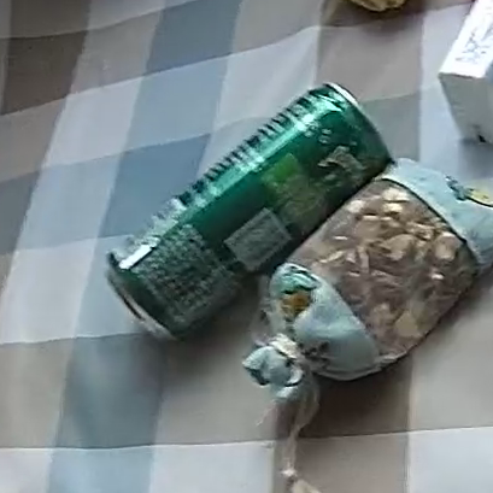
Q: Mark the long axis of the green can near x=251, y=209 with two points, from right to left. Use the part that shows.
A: x=364, y=109 and x=139, y=312
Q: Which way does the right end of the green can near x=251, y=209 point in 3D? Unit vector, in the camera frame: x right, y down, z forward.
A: [0.74, -0.67, 0.00]
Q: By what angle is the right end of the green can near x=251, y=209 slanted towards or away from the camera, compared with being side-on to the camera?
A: away from the camera by 2°
